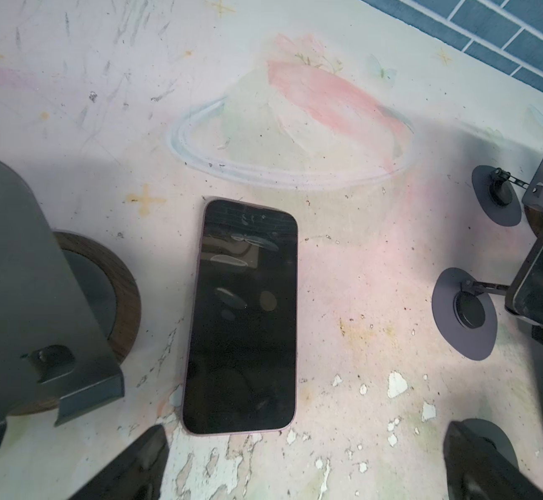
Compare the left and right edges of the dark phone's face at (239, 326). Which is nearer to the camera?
The left edge.
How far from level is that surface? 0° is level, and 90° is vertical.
1°.
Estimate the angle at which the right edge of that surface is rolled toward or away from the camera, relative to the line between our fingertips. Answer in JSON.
{"direction": "away", "degrees": 21}
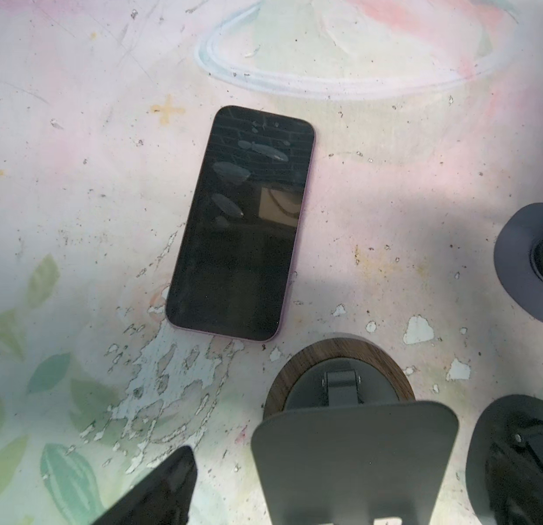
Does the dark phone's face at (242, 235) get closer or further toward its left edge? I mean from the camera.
Further.
